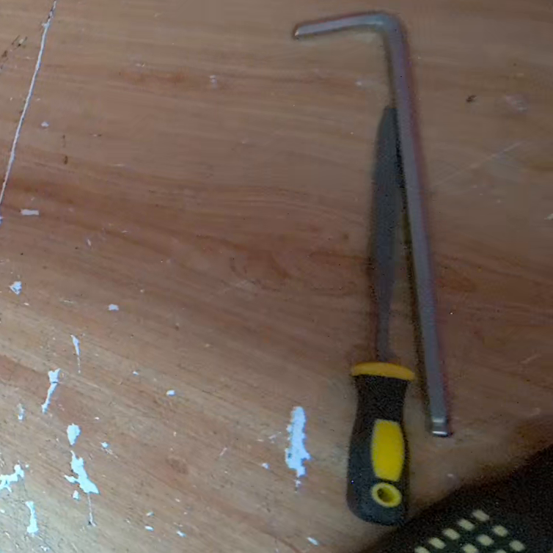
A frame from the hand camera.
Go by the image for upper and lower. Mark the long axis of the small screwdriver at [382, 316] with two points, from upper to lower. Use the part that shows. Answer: [388, 107] and [377, 523]
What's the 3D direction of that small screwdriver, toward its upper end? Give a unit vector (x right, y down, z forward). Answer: x=0.04, y=-0.93, z=0.38
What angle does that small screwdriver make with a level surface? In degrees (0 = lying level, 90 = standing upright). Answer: 6 degrees.
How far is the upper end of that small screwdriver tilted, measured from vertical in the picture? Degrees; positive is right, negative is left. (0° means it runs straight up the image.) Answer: 1
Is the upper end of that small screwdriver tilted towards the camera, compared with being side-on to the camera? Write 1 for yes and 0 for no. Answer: 0
